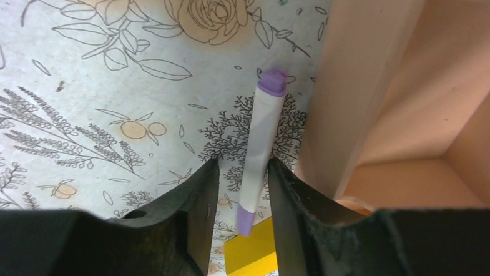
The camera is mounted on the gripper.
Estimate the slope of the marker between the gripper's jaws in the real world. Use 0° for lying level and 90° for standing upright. 0°.
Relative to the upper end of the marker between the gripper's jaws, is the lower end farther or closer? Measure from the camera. Farther.
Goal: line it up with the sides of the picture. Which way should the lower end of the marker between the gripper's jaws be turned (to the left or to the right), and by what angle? Turn it 11° to the right.
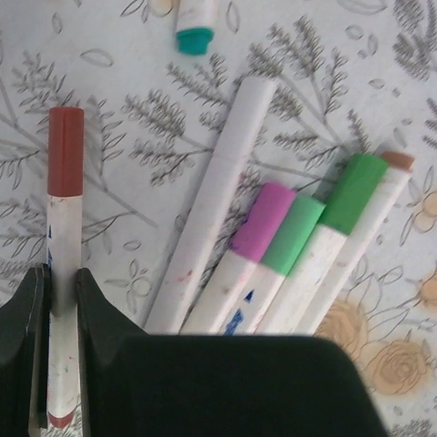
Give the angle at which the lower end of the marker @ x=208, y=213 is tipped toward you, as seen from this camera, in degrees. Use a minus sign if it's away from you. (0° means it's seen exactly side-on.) 0
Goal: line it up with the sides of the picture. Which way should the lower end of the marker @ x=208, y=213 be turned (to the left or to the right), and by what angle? Turn it 21° to the right.
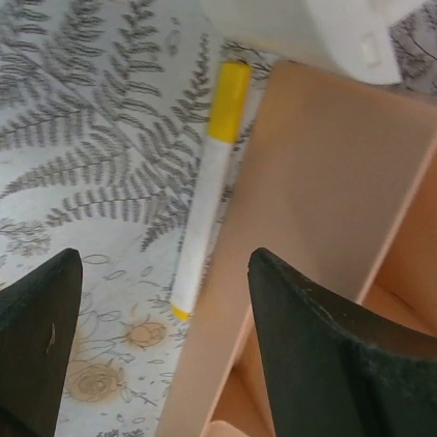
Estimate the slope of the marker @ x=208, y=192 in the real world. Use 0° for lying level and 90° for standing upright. 0°.
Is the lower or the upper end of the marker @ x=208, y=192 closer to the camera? The upper end.
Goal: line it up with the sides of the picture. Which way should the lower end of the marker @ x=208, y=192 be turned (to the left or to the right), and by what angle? Turn it 12° to the right.
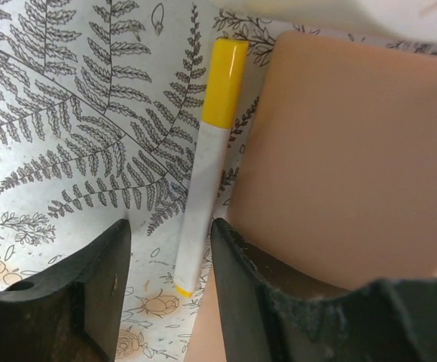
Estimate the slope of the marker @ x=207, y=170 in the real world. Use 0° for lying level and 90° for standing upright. 1°.
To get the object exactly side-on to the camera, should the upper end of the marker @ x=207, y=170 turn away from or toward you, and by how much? Turn it 31° away from me.
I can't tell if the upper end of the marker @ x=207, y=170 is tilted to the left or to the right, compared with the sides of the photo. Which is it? To the right.
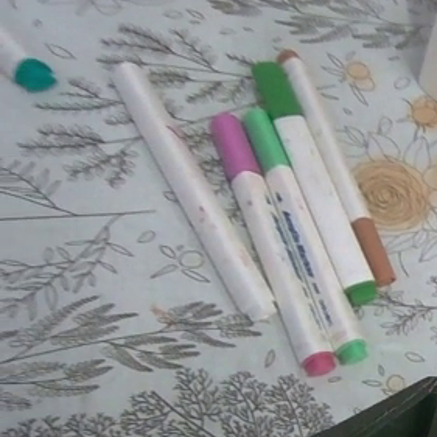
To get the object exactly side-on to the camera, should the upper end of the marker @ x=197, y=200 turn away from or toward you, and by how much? Turn it 30° toward me.
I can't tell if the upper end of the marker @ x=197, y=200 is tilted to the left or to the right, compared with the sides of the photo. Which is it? To the left.
